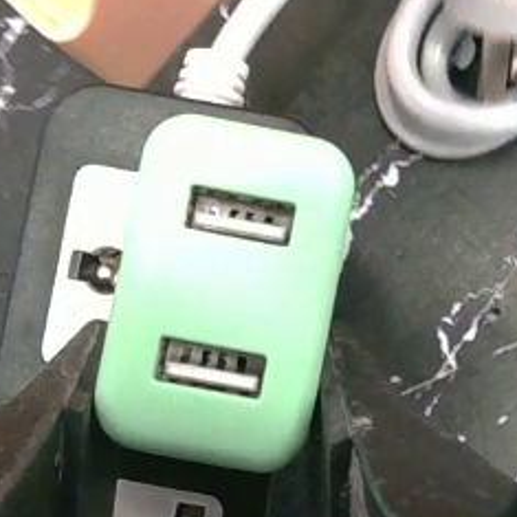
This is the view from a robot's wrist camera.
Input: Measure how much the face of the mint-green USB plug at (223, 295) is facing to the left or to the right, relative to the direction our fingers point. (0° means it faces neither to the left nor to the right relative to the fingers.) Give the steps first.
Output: Normal (right, down, forward): x=-0.04, y=0.20, z=-0.98
Fingers: x=-0.01, y=-0.79, z=0.62
Result: Left by 4 deg
